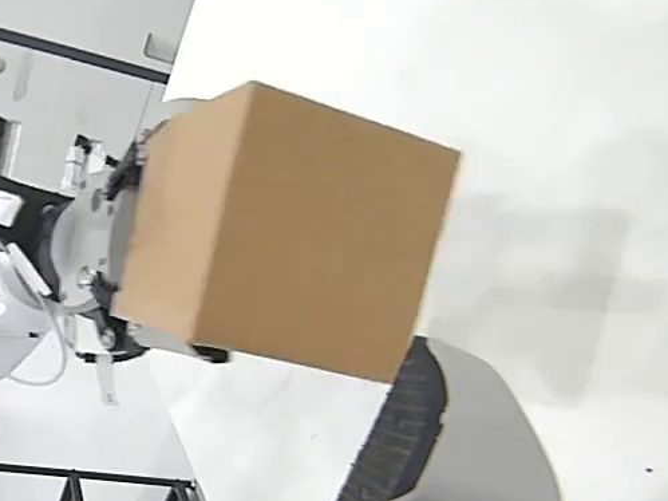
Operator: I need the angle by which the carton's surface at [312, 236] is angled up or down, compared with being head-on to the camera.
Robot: Down by 1 deg
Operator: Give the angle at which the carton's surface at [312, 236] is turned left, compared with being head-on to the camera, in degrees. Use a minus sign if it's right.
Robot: -22
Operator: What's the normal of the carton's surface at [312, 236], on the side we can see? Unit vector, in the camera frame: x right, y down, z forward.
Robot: (0.40, 0.05, -0.92)
